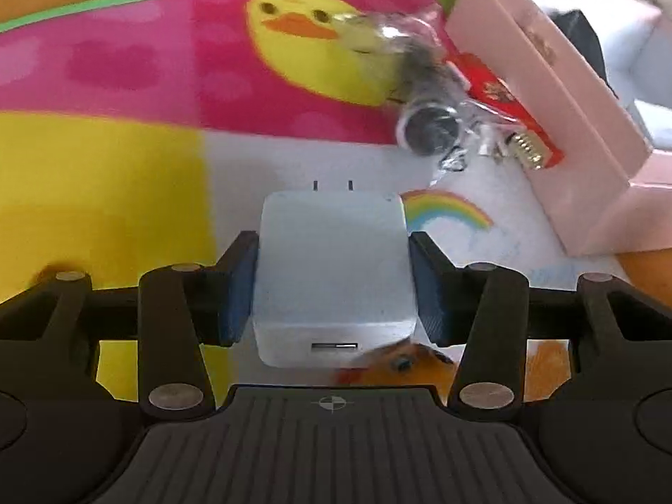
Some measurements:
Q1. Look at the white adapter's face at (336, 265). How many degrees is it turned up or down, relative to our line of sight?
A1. up by 37 degrees

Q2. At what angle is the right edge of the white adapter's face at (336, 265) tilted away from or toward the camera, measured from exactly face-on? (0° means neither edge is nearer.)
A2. away from the camera by 1 degree

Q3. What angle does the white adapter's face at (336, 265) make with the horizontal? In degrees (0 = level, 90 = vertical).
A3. 16 degrees

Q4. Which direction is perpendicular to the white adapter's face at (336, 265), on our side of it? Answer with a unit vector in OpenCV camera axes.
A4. (0.01, -0.62, -0.79)

